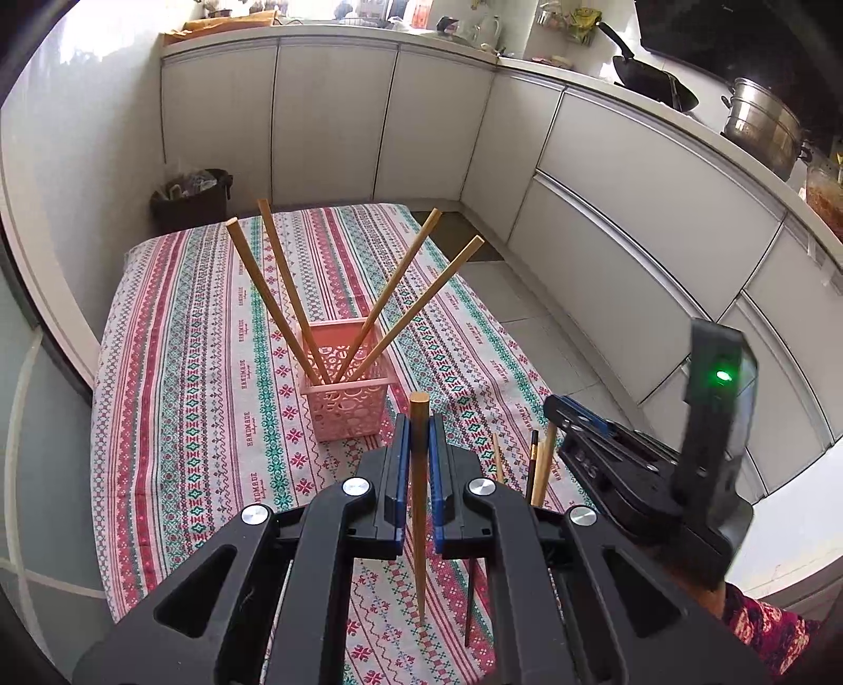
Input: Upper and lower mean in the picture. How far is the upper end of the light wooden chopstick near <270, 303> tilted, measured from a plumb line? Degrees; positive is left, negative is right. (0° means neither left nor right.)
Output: 16
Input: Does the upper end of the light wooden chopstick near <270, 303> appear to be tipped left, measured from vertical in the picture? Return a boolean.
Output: true
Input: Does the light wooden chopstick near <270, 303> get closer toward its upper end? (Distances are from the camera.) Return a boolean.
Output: true
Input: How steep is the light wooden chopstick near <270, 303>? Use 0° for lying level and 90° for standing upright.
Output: 74 deg
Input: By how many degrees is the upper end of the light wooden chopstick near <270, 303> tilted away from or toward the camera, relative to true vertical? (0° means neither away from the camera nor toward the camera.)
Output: away from the camera by 4 deg
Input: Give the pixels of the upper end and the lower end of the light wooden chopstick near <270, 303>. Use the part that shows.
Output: <229, 219> and <318, 385>
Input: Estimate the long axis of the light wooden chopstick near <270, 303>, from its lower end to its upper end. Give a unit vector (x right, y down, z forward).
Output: x=-0.07, y=-0.62, z=-0.78
